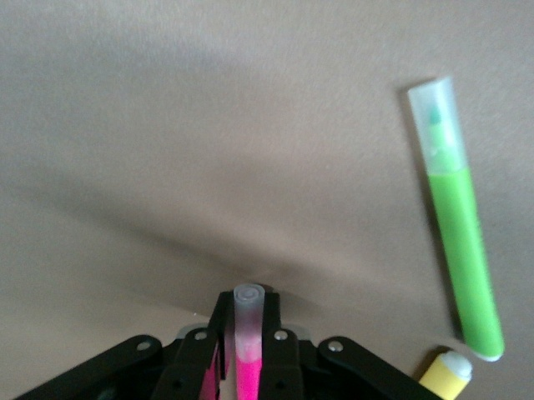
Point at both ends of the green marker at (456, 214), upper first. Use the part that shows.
(428, 82) and (487, 360)
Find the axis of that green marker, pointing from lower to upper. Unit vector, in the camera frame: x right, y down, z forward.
[-0.33, -0.92, -0.22]
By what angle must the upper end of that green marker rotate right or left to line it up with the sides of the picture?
turn it 12 degrees right
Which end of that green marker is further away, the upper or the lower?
the lower end
